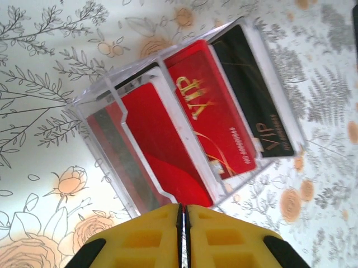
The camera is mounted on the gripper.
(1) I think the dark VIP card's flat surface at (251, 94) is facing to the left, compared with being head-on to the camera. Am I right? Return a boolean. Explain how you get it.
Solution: Normal (right, down, forward): [-0.66, 0.44, -0.61]
Result: true
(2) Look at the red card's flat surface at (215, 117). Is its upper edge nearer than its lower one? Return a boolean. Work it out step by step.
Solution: Normal (right, down, forward): [-0.19, 0.25, -0.95]
Result: true
